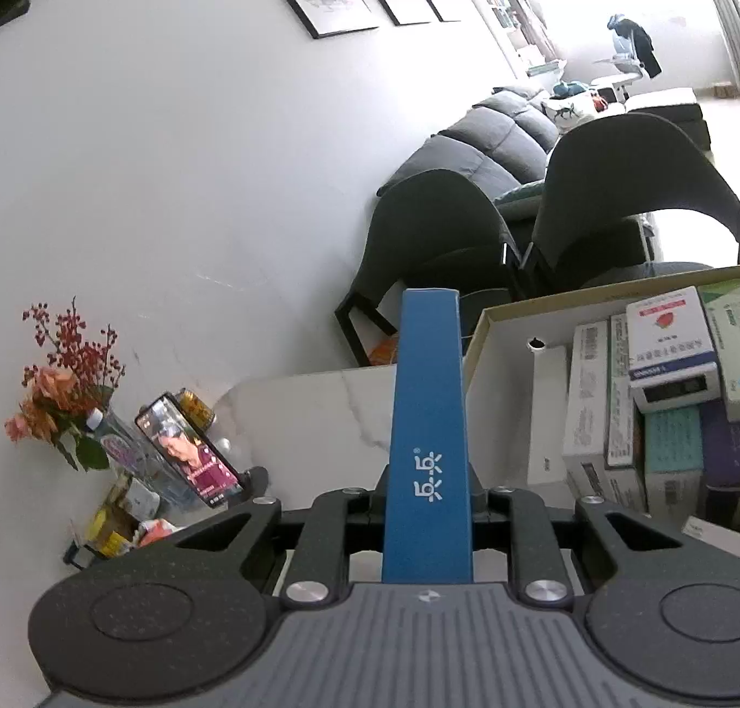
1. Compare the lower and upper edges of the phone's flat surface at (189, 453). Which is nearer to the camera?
upper
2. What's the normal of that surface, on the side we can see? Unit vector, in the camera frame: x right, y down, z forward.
(0.05, 0.32, -0.95)
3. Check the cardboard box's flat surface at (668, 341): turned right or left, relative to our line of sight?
left
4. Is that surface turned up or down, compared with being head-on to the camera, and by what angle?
up by 44°
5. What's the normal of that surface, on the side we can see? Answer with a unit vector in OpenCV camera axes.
(-0.65, -0.65, -0.39)
